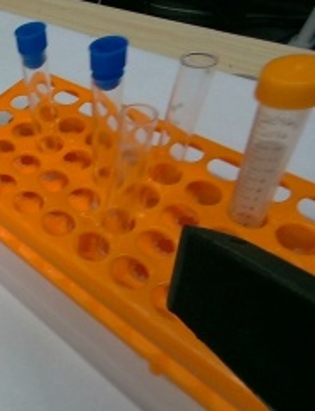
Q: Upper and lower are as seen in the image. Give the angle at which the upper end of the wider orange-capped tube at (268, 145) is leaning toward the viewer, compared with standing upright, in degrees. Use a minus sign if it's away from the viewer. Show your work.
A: Ends: upper (293, 54); lower (247, 226)
Axis, lower to upper (right, down, forward): (-0.01, -0.64, -0.77)
Up: (0.21, -0.60, -0.77)
Result: 4
